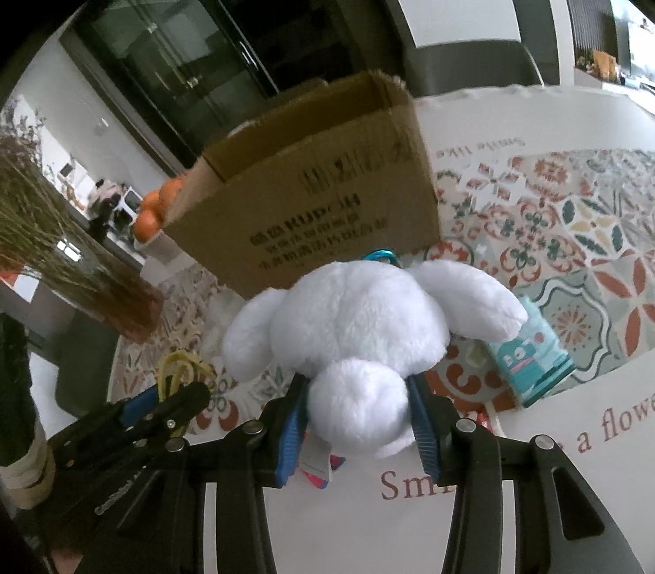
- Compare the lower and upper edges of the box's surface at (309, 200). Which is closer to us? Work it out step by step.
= Normal (right, down, forward): (0.06, 0.82, -0.57)
Result: the upper edge
